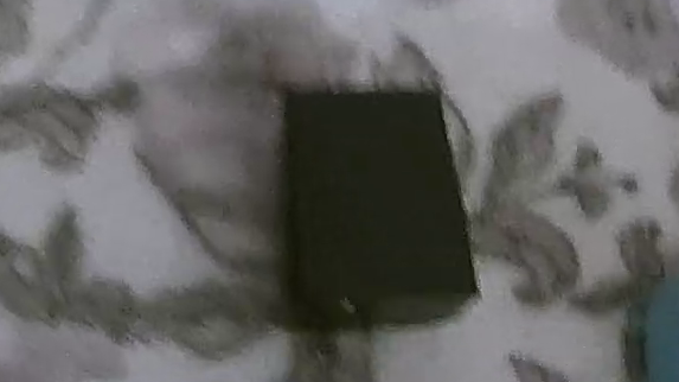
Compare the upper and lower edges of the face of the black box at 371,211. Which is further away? Upper.
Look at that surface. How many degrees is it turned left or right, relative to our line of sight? Right by 11°.
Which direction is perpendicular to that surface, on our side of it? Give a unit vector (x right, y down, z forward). [0.13, -0.39, -0.91]
